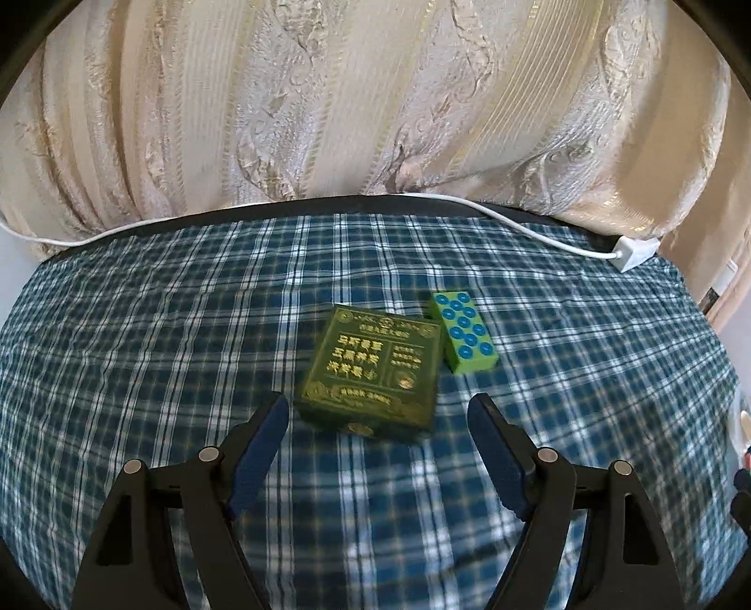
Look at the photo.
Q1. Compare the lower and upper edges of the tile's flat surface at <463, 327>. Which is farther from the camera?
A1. The upper edge.

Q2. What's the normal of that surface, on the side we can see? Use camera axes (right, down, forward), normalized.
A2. x=0.06, y=-0.69, z=-0.72

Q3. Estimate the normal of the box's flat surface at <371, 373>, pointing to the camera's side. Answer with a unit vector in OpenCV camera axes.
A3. x=0.02, y=-0.69, z=-0.72

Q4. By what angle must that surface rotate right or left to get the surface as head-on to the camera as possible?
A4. 0 degrees.

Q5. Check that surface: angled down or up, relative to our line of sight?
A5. Up.

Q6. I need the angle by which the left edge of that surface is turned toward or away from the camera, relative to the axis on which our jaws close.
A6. 0 degrees.

